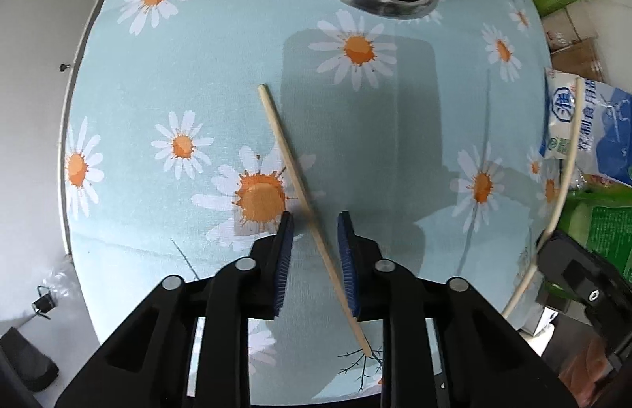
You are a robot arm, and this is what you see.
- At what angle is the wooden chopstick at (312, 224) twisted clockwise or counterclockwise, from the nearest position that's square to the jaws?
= 21 degrees CCW.
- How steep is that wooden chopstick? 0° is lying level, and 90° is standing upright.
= 0 degrees.
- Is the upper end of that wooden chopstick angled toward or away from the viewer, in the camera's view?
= Toward.
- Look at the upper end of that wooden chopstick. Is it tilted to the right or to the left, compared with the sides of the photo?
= Left.
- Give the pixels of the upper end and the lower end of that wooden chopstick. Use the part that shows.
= (262, 84) and (368, 358)
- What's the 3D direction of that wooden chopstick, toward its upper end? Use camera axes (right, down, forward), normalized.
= x=-0.34, y=-0.92, z=-0.21
